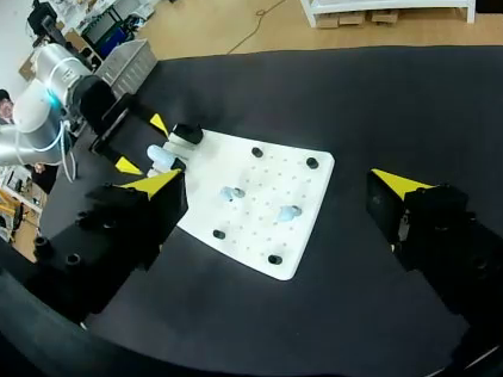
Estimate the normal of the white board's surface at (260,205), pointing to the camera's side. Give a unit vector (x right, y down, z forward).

(-0.47, -0.34, -0.82)

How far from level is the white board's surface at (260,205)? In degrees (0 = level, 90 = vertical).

1 degree

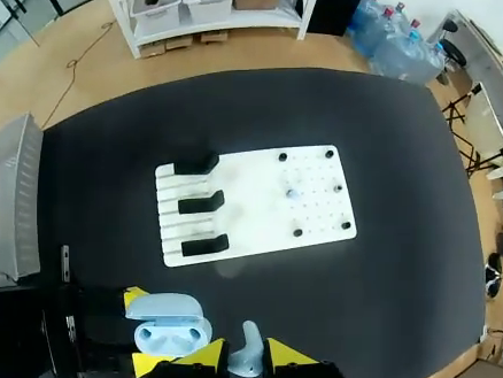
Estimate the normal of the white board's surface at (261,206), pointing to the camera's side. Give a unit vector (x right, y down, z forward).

(0.07, -0.30, -0.95)

